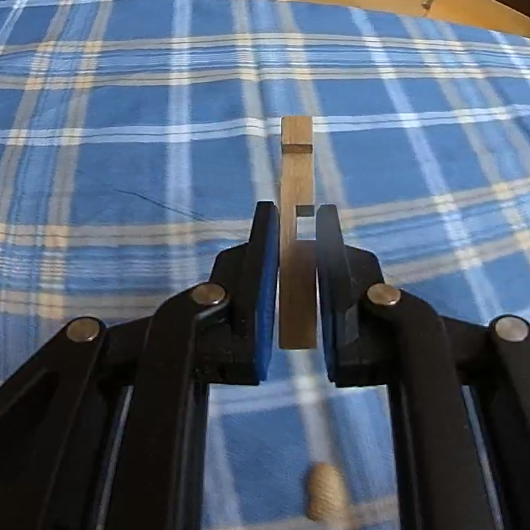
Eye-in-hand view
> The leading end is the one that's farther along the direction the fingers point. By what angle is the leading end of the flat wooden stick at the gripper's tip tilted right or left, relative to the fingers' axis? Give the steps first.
Ends: upper (297, 115); lower (295, 349)
Axis, lower to upper (right, down, forward): (0.04, -0.96, 0.29)
Fingers: (0.07, -0.60, 0.80)
Result: Right by 1 deg
